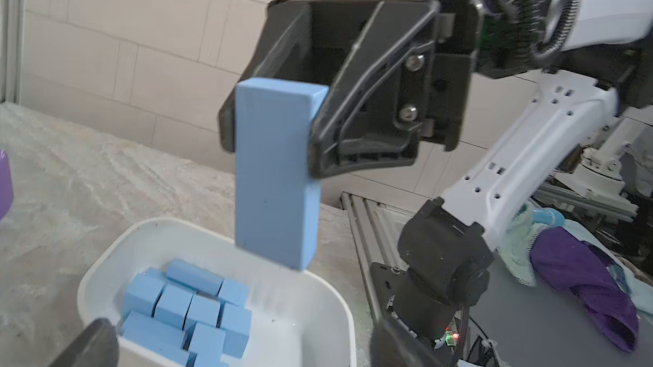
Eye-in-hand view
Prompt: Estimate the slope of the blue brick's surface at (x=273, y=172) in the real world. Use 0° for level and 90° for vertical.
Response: 88 deg

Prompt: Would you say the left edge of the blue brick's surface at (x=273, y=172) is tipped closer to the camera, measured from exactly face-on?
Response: no

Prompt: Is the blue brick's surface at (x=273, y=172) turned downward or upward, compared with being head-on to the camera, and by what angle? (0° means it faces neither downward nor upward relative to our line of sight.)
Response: downward by 22 deg

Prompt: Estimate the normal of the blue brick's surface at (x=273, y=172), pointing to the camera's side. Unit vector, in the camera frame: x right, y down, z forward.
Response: (-0.28, 0.36, -0.89)

